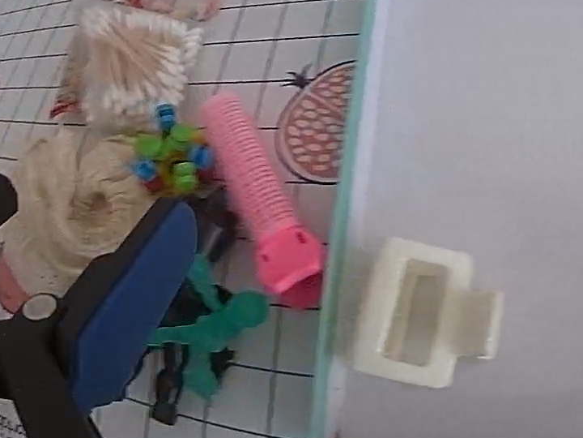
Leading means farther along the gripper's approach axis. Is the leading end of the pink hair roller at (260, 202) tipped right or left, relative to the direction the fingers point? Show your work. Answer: Ends: upper (216, 94); lower (310, 307)
Axis, lower to upper (right, down, forward): [-0.37, -0.78, 0.50]
Fingers: [0.19, -0.55, 0.81]
Result: Left
